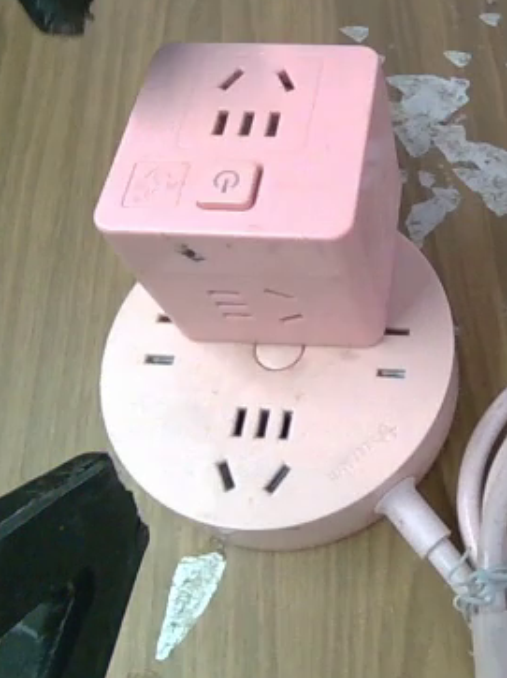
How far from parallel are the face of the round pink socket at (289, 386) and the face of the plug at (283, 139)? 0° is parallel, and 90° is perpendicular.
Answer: 2°
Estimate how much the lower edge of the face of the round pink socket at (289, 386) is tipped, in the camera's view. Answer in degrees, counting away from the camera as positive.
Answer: -19
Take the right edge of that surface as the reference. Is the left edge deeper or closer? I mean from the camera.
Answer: deeper
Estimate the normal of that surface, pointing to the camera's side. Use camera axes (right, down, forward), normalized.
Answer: x=-0.25, y=-0.38, z=-0.89
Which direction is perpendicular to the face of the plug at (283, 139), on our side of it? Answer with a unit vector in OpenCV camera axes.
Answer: x=-0.25, y=-0.41, z=-0.88
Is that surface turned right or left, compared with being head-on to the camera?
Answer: left
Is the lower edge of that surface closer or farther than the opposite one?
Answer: closer
